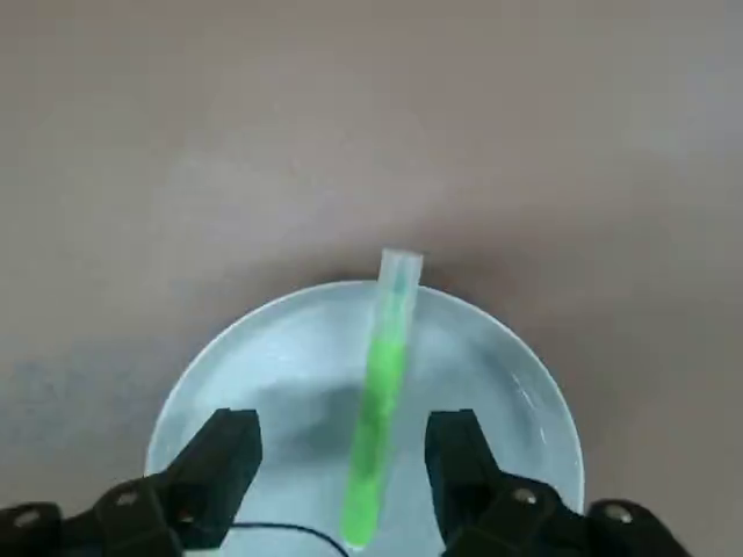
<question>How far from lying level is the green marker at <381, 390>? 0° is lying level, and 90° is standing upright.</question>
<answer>4 degrees</answer>
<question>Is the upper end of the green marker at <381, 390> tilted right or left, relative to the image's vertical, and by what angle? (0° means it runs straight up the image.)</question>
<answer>11 degrees right</answer>
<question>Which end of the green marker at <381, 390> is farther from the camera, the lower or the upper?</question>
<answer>lower</answer>
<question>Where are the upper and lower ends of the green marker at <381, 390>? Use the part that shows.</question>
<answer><407, 252> and <350, 547></answer>
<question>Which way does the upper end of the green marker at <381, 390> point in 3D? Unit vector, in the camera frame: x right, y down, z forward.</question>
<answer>(0.18, -0.98, -0.12)</answer>
